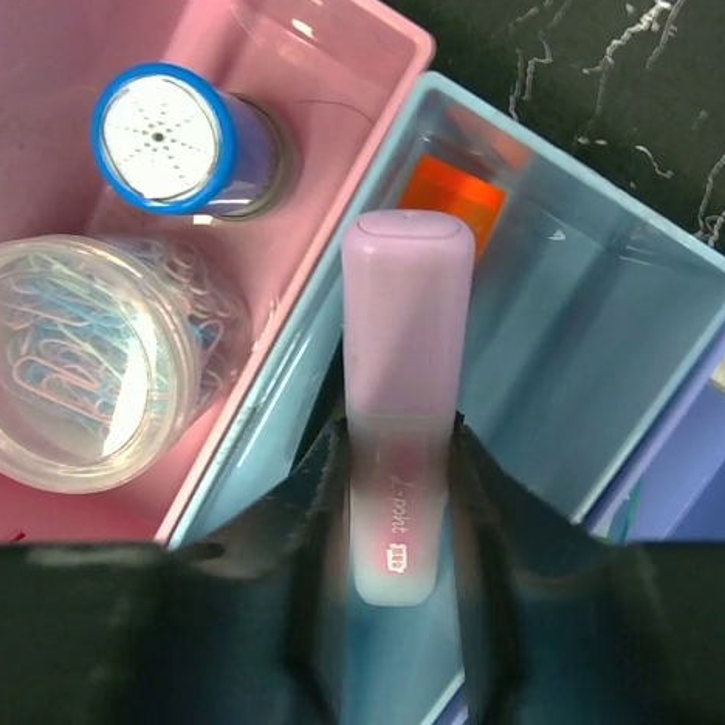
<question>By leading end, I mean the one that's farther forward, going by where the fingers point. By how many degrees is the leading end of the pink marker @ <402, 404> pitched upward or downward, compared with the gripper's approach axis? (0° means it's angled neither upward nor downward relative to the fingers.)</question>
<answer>Upward by 73 deg</answer>
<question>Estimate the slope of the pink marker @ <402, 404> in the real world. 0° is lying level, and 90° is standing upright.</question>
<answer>20 deg</answer>
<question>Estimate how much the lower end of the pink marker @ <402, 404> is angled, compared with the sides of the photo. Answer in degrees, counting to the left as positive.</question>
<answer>3</answer>
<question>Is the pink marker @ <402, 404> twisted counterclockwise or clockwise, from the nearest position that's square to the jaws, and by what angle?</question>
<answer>Clockwise by 4 deg</answer>
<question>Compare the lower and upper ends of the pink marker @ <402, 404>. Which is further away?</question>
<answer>The lower end</answer>
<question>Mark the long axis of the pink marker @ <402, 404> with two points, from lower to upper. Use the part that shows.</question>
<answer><391, 605> and <412, 210></answer>
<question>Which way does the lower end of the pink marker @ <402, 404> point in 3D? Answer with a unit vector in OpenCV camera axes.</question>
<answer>x=-0.01, y=0.84, z=0.54</answer>
